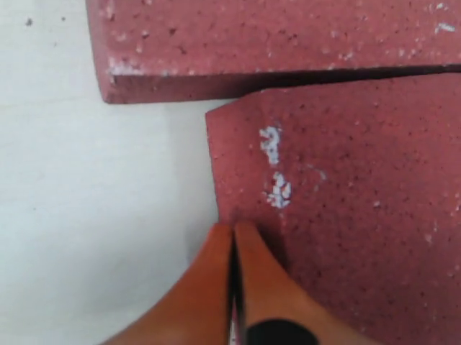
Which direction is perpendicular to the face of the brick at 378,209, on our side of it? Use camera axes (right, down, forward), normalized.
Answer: [0.37, -0.04, -0.93]
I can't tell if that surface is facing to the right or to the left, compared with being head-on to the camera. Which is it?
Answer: right
